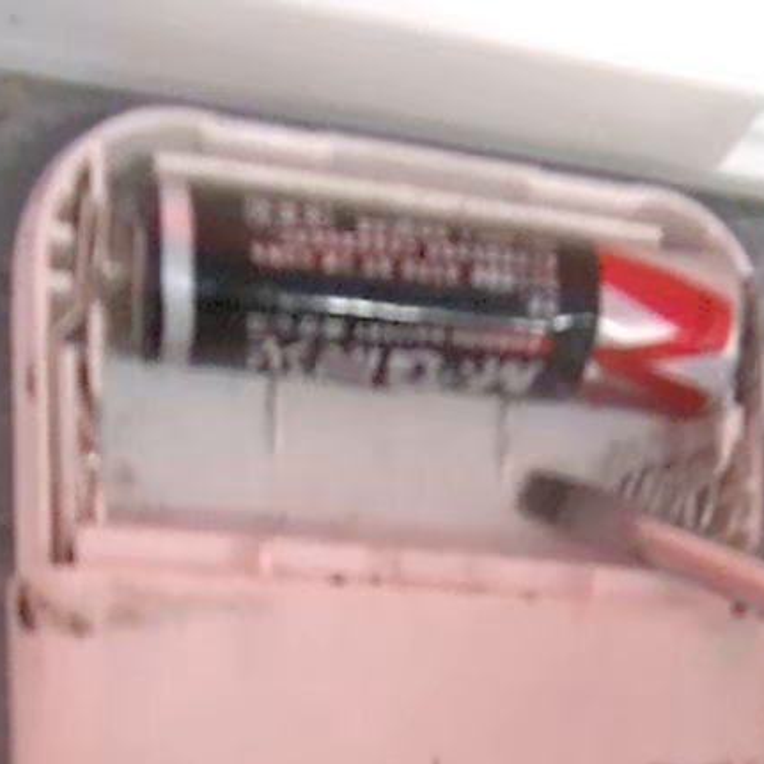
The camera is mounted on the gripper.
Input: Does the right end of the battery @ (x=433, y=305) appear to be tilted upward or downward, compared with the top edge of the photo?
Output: downward
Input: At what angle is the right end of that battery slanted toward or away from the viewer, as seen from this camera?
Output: away from the viewer by 13°
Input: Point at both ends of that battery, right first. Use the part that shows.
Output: (x=745, y=349) and (x=117, y=260)
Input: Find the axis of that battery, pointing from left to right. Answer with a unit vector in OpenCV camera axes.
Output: [0.98, 0.10, 0.18]
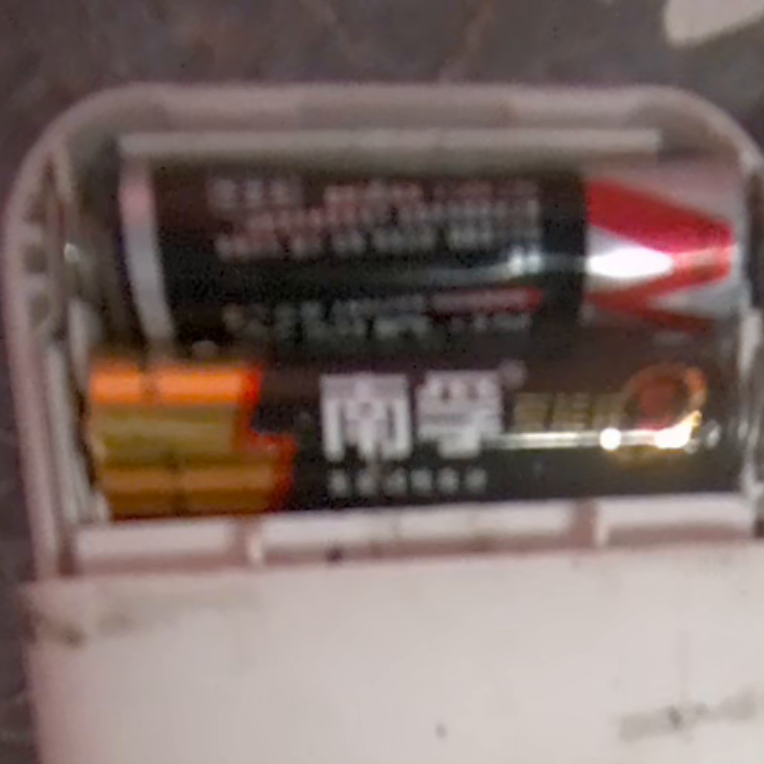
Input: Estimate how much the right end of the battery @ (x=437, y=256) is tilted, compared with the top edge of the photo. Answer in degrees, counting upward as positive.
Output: 1
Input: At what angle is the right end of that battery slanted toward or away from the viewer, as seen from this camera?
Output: away from the viewer by 4°
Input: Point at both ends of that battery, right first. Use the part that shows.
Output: (x=746, y=251) and (x=122, y=262)
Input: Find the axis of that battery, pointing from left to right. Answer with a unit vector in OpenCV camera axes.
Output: [1.00, -0.04, 0.02]
